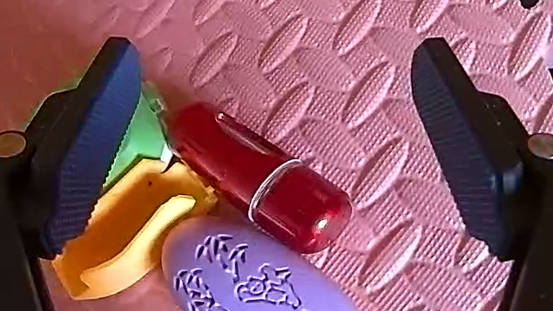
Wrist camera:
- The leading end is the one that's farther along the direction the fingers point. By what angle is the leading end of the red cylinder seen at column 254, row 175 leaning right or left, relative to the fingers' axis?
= Left by 47 degrees
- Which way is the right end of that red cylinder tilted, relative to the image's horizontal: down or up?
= Down
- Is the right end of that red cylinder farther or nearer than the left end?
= Nearer
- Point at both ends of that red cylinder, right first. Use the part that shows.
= column 337, row 236 and column 173, row 110
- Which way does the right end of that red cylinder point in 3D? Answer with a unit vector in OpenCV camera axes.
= (0.73, 0.55, -0.42)
